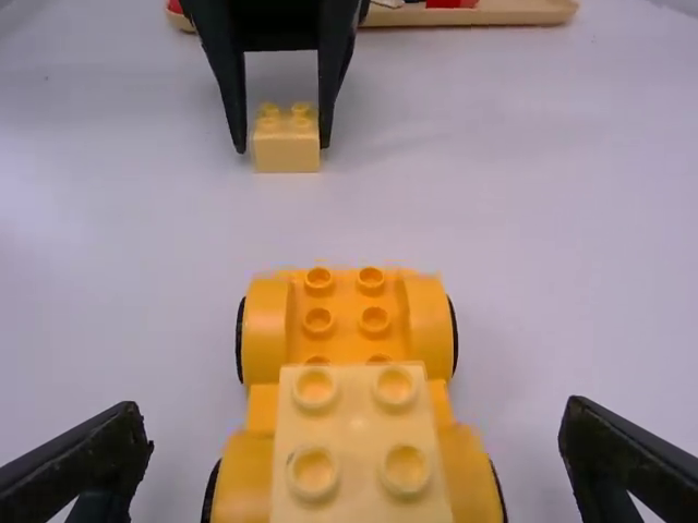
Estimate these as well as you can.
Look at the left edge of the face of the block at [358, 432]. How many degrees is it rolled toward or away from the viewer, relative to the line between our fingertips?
2 degrees toward

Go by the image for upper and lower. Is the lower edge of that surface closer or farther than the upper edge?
Closer

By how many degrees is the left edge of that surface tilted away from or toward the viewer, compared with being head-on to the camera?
3 degrees toward

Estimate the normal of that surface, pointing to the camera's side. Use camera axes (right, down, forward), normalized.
(0.02, -0.71, -0.71)

